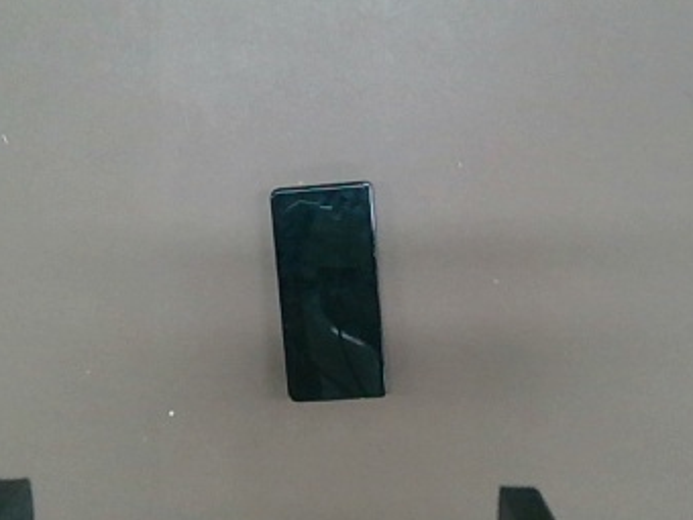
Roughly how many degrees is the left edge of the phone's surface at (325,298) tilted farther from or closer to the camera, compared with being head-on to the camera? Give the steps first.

Normal (right, down, forward): [-0.02, 0.17, -0.99]
Result: farther by 3°

